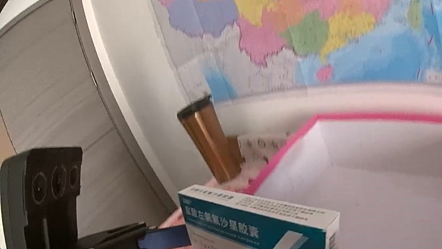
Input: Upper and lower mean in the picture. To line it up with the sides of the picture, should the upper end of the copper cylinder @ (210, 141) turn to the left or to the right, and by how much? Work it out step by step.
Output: Ends: upper (191, 103); lower (231, 179)
Result: turn it 27 degrees right
